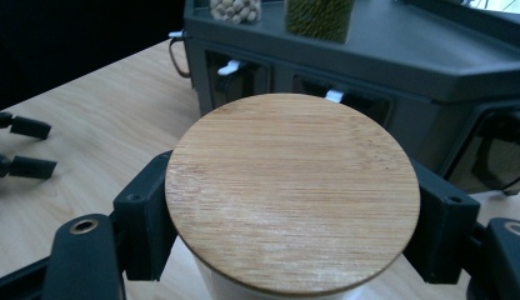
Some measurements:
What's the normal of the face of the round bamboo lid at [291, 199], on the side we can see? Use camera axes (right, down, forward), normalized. x=0.02, y=-0.68, z=-0.73
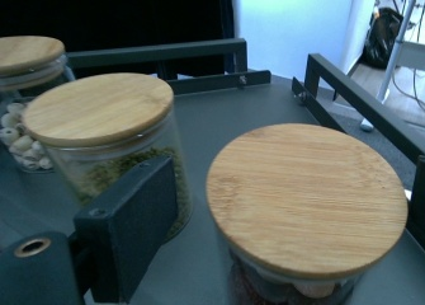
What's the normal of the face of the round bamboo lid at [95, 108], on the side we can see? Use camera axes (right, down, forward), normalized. x=-0.08, y=-0.77, z=-0.63
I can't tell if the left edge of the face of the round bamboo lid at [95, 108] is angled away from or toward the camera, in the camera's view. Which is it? away from the camera
